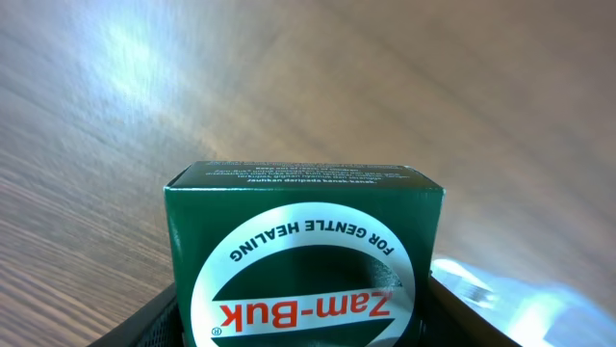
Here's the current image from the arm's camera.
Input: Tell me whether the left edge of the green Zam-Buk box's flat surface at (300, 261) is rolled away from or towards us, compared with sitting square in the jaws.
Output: Towards us
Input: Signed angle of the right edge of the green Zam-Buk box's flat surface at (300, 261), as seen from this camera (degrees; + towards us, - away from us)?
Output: -9
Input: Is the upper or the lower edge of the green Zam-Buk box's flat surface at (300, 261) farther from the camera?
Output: The lower edge
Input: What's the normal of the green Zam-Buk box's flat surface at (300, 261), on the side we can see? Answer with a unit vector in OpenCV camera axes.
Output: (0.16, 0.21, -0.97)
